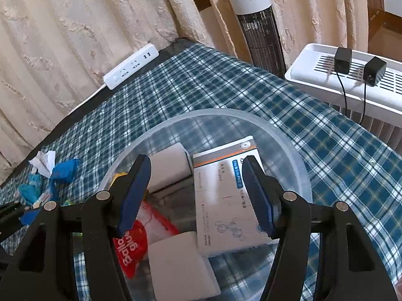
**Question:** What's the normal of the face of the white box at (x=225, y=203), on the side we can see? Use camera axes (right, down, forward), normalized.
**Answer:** (-0.38, -0.56, -0.73)

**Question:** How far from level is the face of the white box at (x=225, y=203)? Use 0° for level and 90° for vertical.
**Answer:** 1 degree

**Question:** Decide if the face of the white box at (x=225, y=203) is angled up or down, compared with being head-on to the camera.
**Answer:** up

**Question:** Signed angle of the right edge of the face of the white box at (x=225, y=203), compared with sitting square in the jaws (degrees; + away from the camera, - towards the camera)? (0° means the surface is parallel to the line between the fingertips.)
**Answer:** -24

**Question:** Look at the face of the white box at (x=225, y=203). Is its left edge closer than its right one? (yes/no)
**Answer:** no

